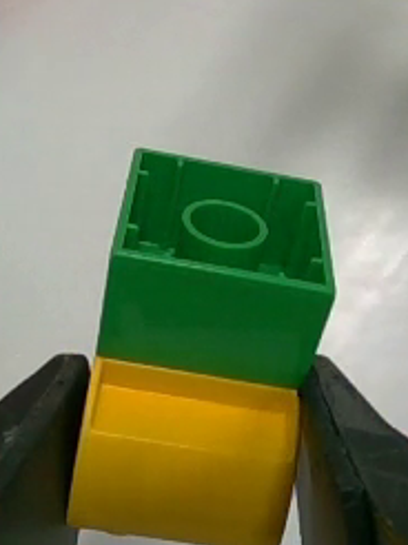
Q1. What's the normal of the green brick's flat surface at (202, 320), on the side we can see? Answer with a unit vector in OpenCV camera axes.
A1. x=-0.06, y=0.58, z=-0.81

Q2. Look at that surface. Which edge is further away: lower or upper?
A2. the lower edge

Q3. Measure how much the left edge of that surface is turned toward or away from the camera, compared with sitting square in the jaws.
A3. away from the camera by 3 degrees

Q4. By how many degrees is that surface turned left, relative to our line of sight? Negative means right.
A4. 5

